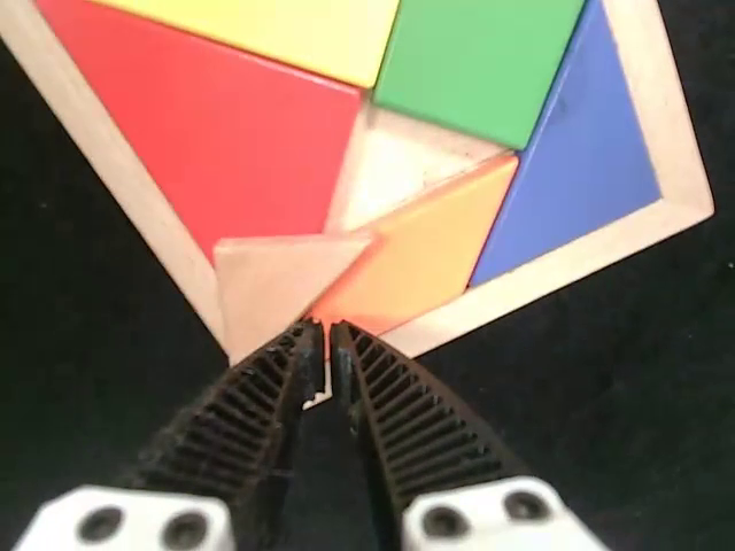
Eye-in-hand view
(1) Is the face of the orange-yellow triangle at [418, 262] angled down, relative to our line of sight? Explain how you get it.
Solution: Normal (right, down, forward): (0.07, 0.36, -0.93)
Result: yep
